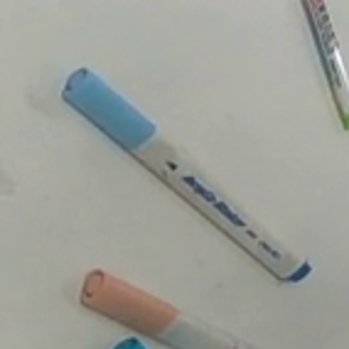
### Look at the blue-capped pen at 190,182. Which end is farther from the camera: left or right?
the right end

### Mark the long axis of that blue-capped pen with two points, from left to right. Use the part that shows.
71,76 and 301,281

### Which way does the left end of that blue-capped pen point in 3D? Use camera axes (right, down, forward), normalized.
[-0.65, -0.59, -0.48]

